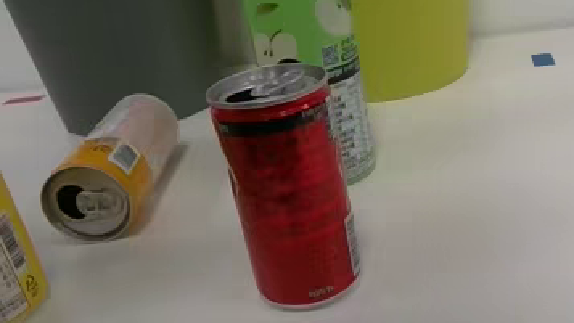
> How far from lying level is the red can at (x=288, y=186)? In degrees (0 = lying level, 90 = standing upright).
89°
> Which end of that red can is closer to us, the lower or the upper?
upper
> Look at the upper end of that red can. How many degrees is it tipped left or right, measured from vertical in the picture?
12° left
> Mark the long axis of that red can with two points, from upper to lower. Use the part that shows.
(x=263, y=66) and (x=314, y=305)
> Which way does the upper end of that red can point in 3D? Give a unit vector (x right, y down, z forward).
x=-0.19, y=-0.90, z=-0.40
